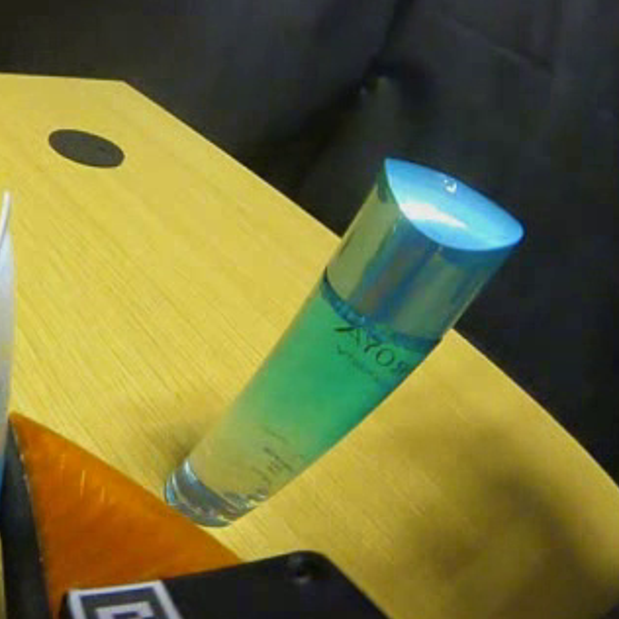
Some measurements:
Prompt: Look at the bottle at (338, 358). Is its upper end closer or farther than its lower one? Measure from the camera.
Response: Closer.

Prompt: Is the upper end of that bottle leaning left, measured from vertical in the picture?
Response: No.

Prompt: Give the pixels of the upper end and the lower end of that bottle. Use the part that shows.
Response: (461, 183) and (183, 513)

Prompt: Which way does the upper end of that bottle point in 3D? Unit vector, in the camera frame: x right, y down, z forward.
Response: [0.43, -0.69, -0.58]

